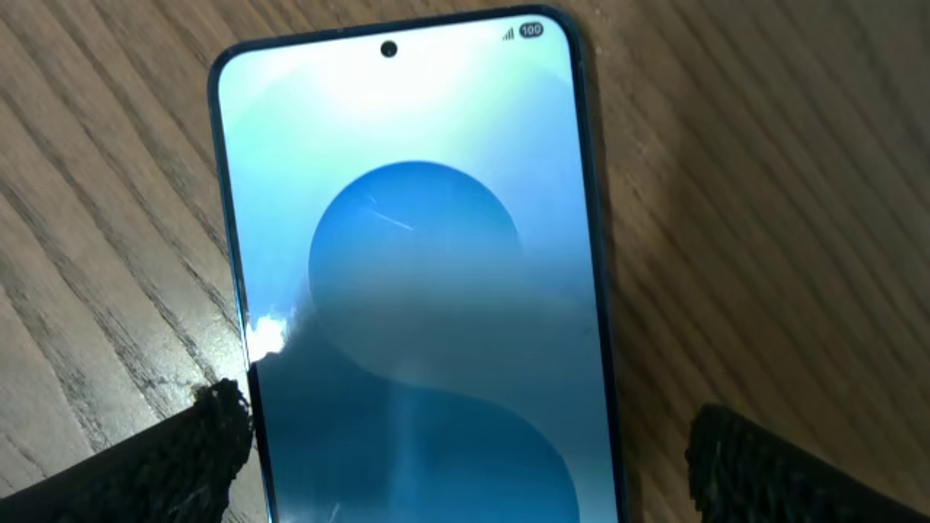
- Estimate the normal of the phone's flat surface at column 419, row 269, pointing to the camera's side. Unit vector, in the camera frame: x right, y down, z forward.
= x=0.00, y=0.04, z=-1.00
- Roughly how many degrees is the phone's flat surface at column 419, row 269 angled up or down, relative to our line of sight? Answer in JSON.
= {"direction": "down", "degrees": 3}
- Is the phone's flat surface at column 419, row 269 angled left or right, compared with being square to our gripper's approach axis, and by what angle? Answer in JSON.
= {"direction": "none", "degrees": 0}
